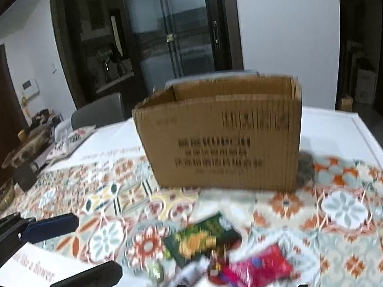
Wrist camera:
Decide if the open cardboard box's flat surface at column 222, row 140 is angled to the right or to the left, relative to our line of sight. to the left
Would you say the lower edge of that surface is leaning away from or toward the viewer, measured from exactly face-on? away from the viewer
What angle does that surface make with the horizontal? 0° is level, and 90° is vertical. 89°
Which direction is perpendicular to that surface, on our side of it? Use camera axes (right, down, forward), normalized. [-0.34, 0.51, -0.79]
